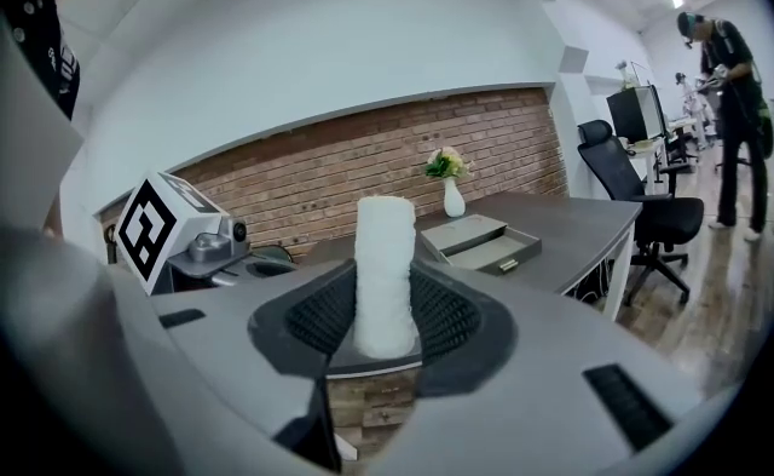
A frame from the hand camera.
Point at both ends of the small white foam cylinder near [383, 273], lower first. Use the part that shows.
[386, 358] and [382, 196]
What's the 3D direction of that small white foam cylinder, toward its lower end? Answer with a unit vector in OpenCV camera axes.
x=0.03, y=1.00, z=0.02
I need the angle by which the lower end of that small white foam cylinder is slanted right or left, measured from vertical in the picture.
1° right
